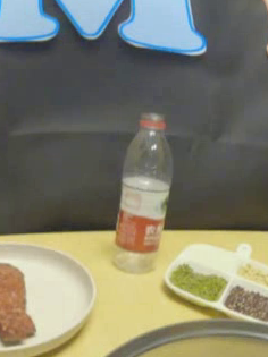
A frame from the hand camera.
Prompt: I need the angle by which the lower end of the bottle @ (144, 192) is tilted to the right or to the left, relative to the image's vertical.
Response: 7° left

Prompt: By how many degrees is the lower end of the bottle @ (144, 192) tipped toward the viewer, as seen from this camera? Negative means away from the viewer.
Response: -7

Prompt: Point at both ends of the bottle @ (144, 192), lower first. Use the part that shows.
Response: (132, 272) and (151, 113)

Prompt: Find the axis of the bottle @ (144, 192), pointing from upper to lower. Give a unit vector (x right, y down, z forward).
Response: [-0.11, 0.99, 0.08]

